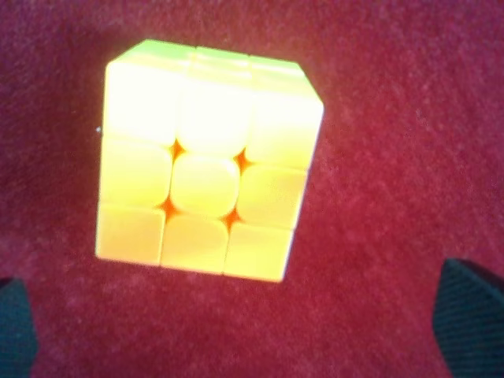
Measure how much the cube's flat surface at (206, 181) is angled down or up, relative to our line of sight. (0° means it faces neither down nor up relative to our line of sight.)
22 degrees down

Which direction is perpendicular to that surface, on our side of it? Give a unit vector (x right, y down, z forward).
(0.03, 0.38, -0.92)

